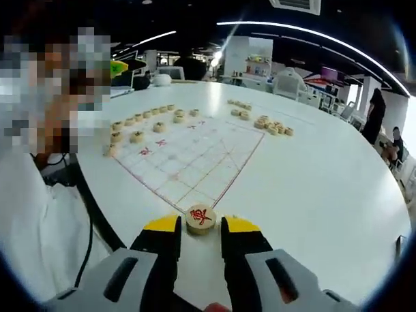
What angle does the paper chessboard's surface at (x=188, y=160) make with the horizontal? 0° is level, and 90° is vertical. 0 degrees.
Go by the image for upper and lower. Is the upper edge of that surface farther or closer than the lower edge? Farther.
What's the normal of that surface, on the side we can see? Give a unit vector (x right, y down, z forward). [0.07, -0.82, -0.57]
